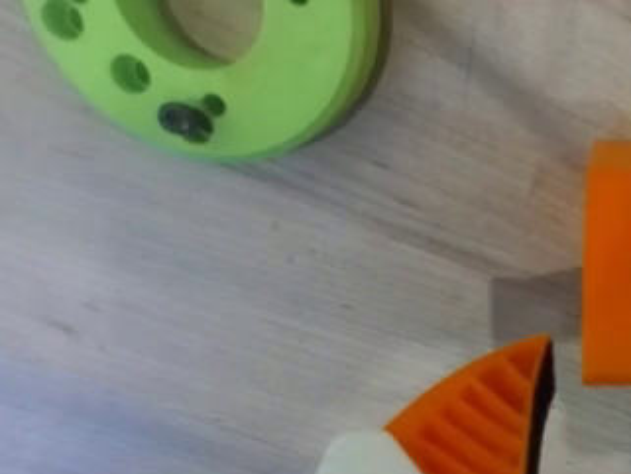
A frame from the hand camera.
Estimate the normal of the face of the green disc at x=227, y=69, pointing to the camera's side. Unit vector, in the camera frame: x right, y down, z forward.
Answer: [-0.36, 0.25, -0.90]
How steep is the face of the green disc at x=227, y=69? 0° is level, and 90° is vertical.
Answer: 1 degree
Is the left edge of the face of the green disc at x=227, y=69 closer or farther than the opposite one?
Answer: farther
